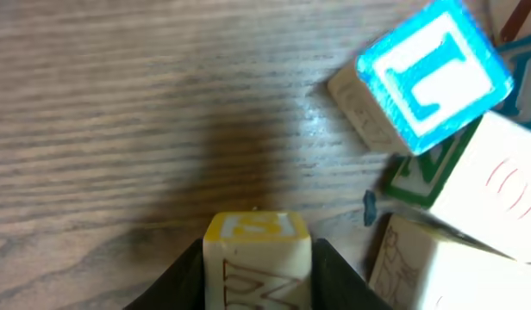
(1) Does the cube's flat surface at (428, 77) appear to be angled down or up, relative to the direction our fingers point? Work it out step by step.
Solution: Normal (right, down, forward): (-0.01, 0.07, -1.00)
Fingers: (-0.03, -0.44, 0.90)
Result: Up.
